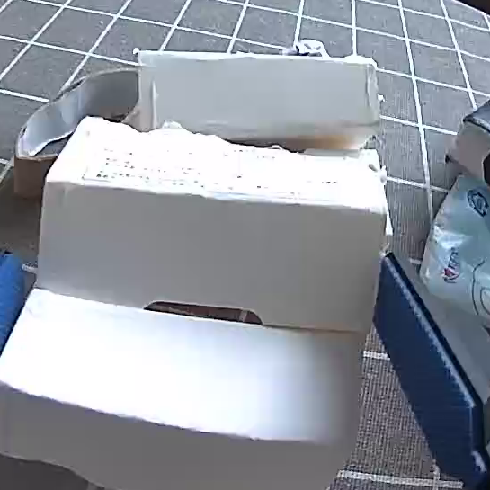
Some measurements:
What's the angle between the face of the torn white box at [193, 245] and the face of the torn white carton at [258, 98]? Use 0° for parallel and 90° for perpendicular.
11 deg.

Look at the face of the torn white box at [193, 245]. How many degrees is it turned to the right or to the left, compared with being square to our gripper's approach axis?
Left by 3 deg.

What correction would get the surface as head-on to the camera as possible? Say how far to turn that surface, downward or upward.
Turn it up by 4 deg.

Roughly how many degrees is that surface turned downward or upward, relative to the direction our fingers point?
Up by 25 deg.

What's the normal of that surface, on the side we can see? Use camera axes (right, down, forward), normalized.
(0.05, 0.06, -1.00)

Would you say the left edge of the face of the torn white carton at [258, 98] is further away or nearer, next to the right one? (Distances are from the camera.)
Nearer.

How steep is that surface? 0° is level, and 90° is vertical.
40 deg.

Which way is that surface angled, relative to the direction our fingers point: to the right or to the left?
Right.

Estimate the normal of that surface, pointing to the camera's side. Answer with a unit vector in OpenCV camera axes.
(0.23, 0.06, -0.97)

